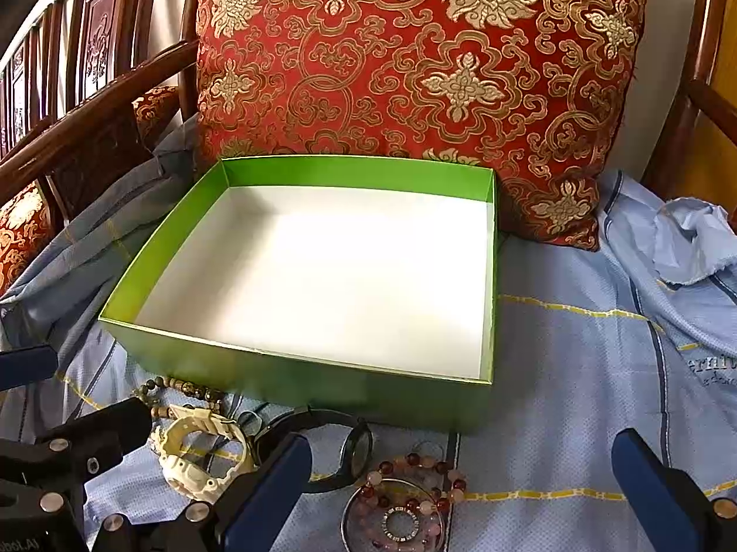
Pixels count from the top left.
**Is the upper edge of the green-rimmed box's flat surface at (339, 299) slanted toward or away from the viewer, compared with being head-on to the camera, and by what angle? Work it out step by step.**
Normal (right, down, forward): x=-0.09, y=-0.69, z=-0.72
Result: away from the viewer by 40 deg

